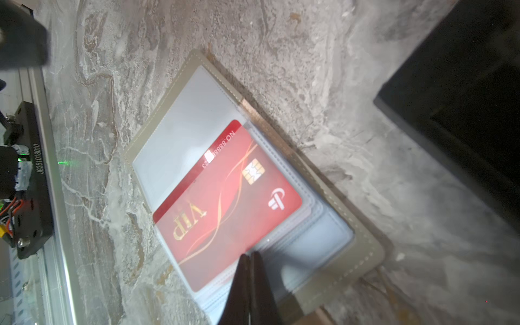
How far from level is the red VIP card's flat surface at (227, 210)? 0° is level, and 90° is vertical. 5°
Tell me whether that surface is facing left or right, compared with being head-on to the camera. left
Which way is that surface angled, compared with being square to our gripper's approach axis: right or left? left
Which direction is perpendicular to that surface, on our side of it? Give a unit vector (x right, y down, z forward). (-0.32, -0.01, -0.95)
